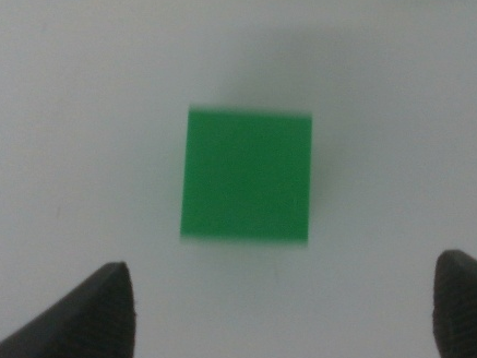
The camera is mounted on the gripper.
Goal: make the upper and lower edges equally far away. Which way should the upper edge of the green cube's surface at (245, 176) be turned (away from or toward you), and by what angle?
turn it toward me by 6°

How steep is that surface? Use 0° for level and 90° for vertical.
2°

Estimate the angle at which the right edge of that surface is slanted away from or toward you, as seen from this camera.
away by 2°

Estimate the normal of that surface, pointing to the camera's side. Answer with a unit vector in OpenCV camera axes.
x=0.03, y=-0.09, z=-1.00

